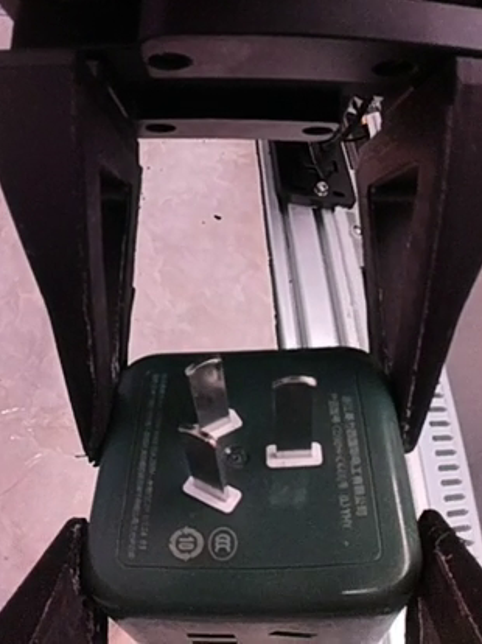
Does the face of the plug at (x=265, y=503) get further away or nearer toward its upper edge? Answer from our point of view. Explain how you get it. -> Normal (right, down, forward): [-0.07, -0.66, -0.75]
Result: Further away
